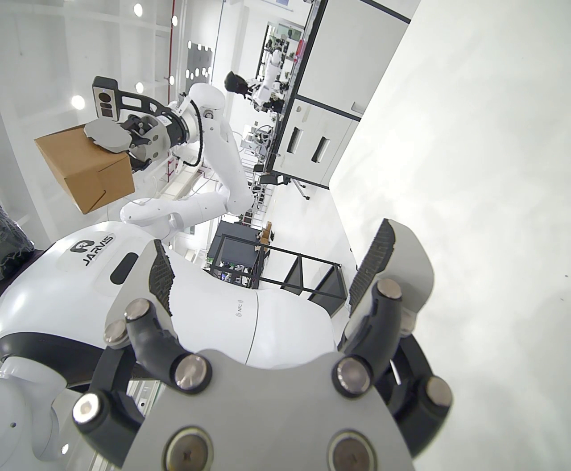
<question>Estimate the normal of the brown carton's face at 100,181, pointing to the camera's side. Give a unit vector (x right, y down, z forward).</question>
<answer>x=0.71, y=0.70, z=-0.05</answer>
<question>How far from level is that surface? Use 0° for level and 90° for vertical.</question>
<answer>33 degrees.</answer>
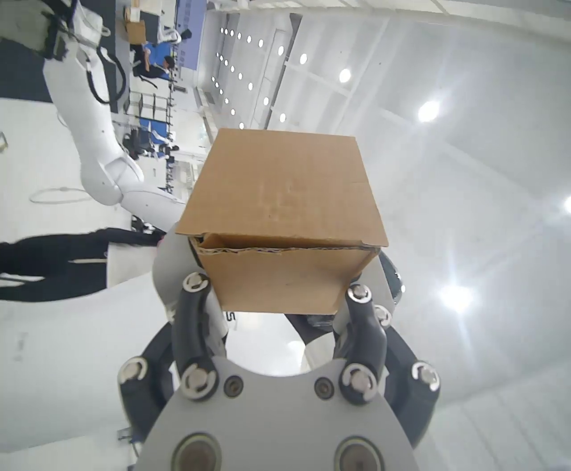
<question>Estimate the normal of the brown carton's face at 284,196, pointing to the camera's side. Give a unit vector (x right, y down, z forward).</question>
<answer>x=0.06, y=-0.59, z=-0.81</answer>
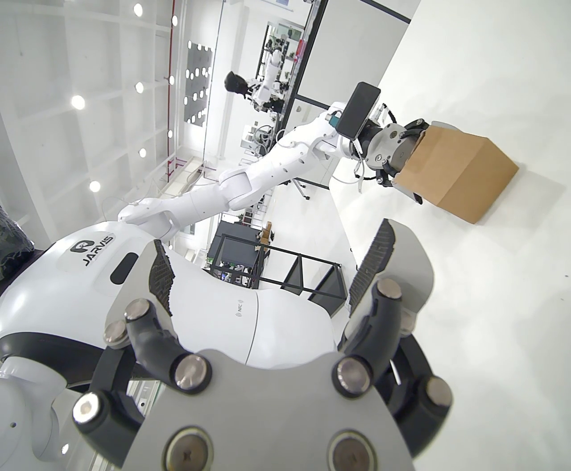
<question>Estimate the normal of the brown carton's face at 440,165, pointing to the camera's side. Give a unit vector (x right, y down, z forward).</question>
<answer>x=-0.89, y=-0.24, z=-0.40</answer>
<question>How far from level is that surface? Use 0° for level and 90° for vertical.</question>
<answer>11 degrees.</answer>
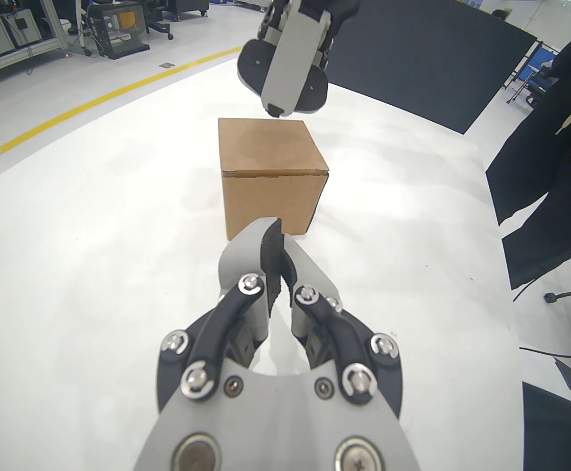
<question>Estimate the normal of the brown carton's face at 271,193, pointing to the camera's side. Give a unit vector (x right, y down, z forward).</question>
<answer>x=0.23, y=0.77, z=-0.60</answer>
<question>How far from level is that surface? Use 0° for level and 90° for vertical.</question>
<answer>85 degrees.</answer>
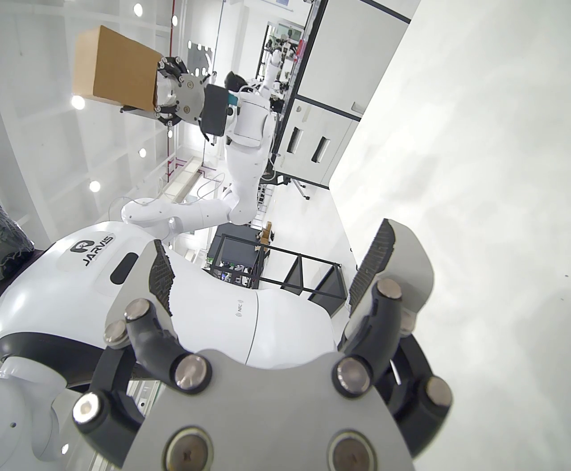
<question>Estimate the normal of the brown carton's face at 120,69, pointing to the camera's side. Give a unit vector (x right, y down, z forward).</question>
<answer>x=0.87, y=0.35, z=-0.34</answer>
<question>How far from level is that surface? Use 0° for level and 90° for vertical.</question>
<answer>33 degrees.</answer>
